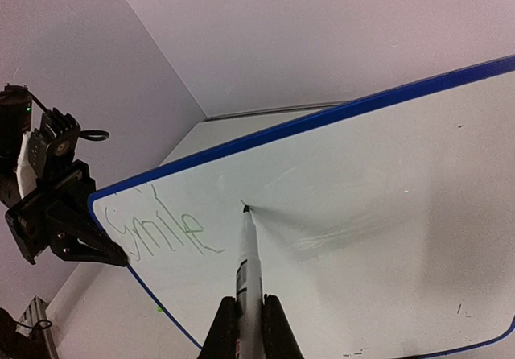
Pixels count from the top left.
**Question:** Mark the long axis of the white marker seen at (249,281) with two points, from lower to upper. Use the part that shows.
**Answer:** (250,358) and (248,204)

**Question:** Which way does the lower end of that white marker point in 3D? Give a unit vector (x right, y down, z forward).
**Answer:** (0.03, 0.36, -0.93)

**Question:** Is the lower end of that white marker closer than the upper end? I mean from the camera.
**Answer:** yes

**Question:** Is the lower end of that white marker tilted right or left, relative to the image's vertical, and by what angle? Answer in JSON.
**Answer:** {"direction": "right", "degrees": 1}

